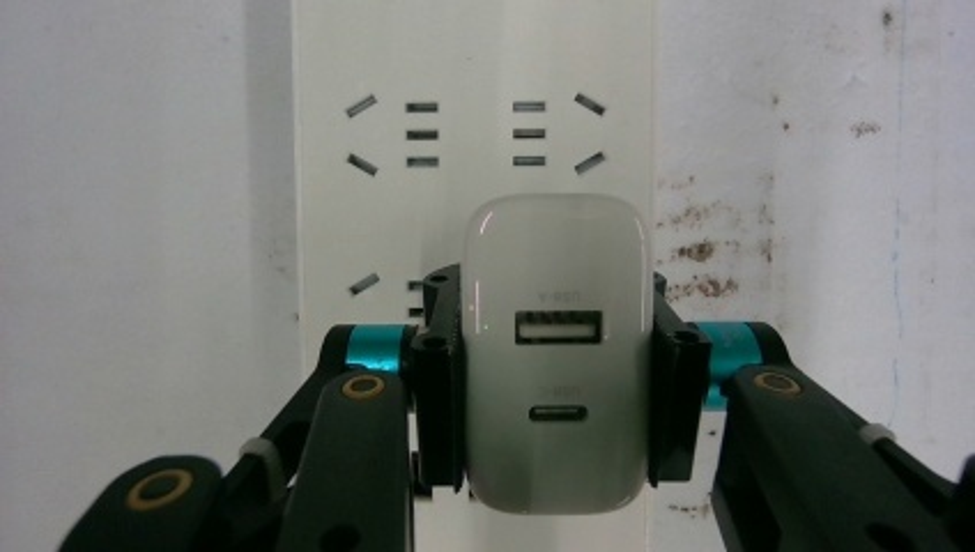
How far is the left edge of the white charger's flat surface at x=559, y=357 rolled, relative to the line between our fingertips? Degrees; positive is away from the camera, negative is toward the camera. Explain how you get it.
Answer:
Normal (right, down, forward): [-0.02, 0.08, -1.00]
Line between the fingertips: [1.00, 0.01, 0.01]
Result: 2
